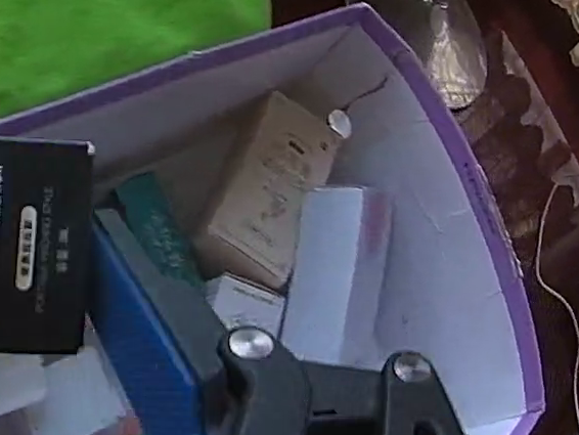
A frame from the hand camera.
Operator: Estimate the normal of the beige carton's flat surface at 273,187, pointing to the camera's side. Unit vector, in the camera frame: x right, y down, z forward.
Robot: [0.49, -0.32, -0.81]
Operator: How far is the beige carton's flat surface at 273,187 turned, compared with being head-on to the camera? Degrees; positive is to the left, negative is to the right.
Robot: -30
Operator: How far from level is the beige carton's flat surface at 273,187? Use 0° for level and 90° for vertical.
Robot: 2 degrees
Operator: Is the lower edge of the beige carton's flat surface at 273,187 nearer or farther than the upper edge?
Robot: Nearer
